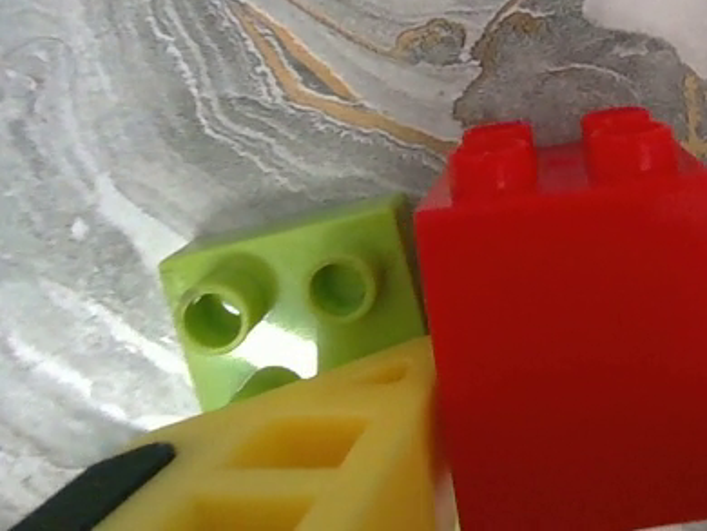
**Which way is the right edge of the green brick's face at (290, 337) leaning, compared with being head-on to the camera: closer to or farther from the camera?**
Closer to the camera

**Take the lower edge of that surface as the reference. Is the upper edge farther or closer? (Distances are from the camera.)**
Closer

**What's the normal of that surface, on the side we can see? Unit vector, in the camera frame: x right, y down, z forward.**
(-0.28, 0.25, -0.93)

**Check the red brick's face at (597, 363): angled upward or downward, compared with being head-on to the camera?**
Downward

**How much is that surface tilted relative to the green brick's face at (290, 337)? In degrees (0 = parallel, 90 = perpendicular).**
4 deg

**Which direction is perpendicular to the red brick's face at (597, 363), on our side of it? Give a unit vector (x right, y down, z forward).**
(-0.23, 0.32, -0.92)

